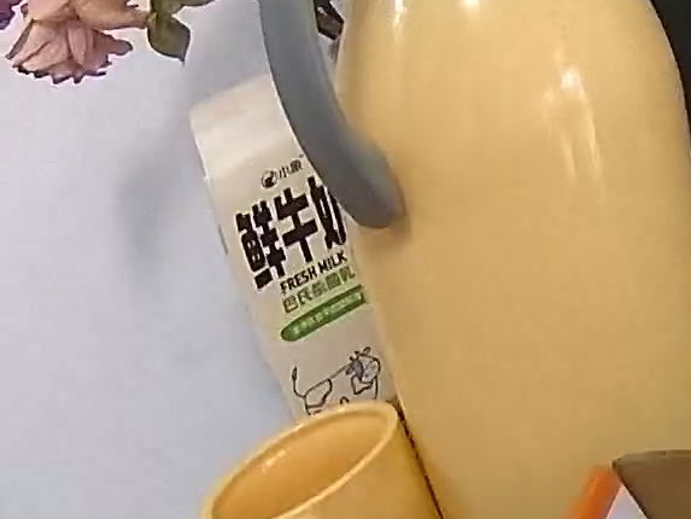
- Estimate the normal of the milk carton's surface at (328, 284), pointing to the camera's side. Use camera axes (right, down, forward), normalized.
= x=0.13, y=0.10, z=-0.99
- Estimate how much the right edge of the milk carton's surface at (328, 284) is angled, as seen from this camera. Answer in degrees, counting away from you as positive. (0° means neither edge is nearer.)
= 7
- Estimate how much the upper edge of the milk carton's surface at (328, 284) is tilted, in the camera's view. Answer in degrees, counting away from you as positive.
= -7
